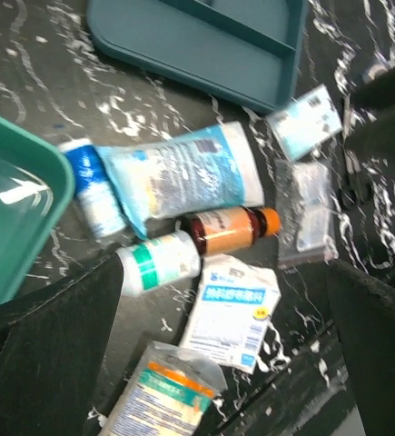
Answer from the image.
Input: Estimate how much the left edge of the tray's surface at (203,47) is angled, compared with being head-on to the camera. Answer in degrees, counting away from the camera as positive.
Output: -27
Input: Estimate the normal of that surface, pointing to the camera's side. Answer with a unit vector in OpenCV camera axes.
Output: x=0.39, y=-0.01, z=-0.92
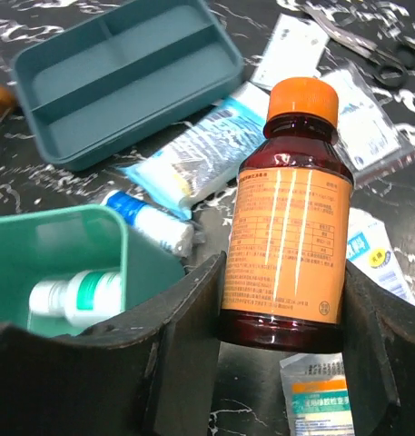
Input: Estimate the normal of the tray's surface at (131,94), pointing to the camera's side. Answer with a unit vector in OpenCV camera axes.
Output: x=-0.25, y=-0.32, z=-0.91
